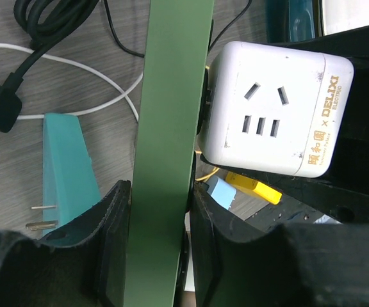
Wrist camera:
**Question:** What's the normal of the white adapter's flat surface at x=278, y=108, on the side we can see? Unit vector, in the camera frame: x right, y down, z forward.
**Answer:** [0.08, 0.17, -0.98]

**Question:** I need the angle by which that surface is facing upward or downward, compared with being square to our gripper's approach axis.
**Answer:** upward by 40°

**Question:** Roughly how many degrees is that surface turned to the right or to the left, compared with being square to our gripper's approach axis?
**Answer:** to the left by 1°

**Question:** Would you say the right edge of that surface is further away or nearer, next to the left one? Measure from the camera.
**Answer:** further away

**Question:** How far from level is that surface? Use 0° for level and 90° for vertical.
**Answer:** 29°

